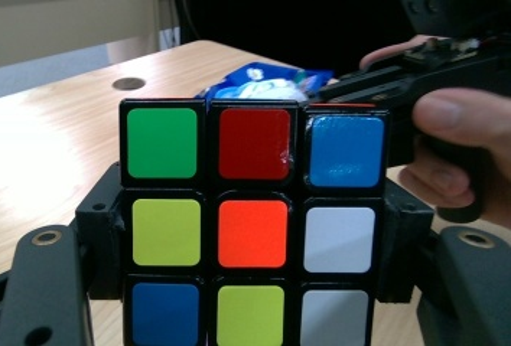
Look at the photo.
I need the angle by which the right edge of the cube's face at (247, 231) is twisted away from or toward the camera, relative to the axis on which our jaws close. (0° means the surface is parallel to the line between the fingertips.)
Toward the camera by 2 deg.
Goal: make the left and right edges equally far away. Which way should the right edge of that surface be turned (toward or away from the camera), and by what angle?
Turn it toward the camera by 6 deg.
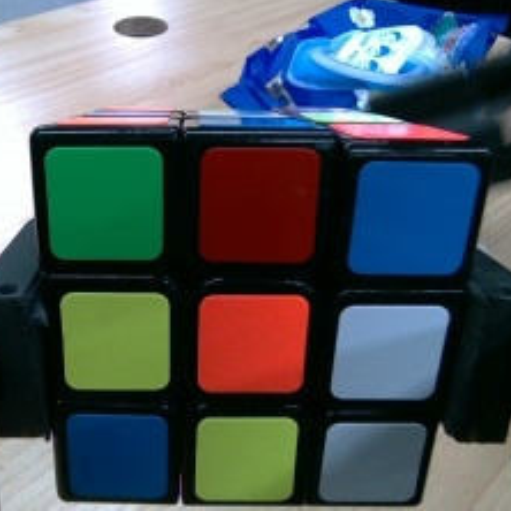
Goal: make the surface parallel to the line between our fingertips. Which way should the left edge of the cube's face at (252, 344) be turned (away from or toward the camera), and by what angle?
Turn it toward the camera by 2 deg.
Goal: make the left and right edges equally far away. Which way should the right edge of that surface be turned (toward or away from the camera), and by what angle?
Turn it toward the camera by 6 deg.
